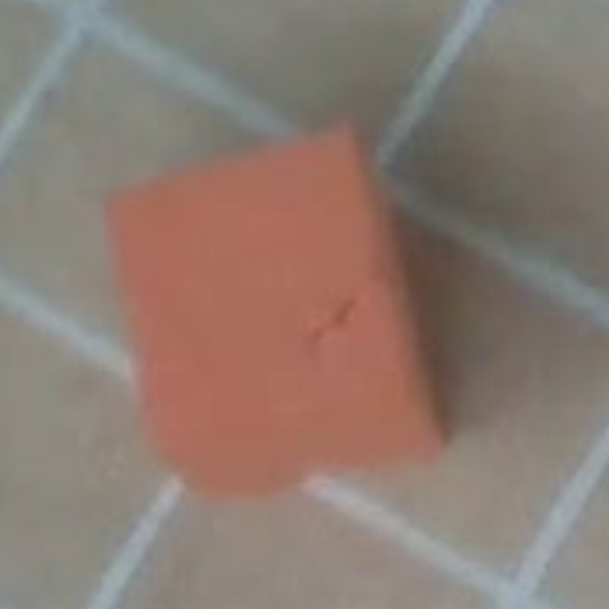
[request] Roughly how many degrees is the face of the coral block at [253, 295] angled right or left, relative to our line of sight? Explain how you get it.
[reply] Normal (right, down, forward): x=-0.17, y=-0.25, z=-0.95
Result: Left by 11°
